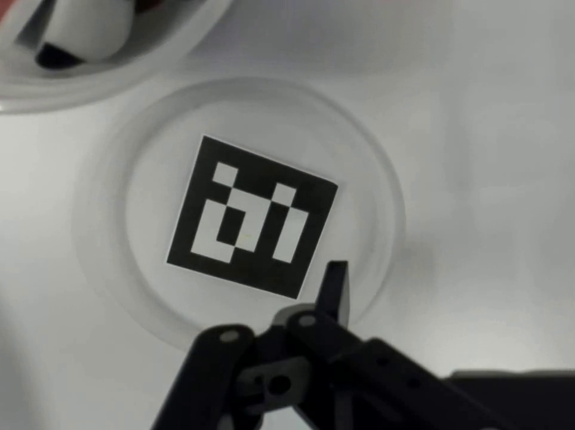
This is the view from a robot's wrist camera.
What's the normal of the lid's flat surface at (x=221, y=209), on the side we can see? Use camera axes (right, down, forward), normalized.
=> [-0.09, 0.27, -0.96]
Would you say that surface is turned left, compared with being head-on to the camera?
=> Yep
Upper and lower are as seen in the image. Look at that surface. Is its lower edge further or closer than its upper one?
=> Further
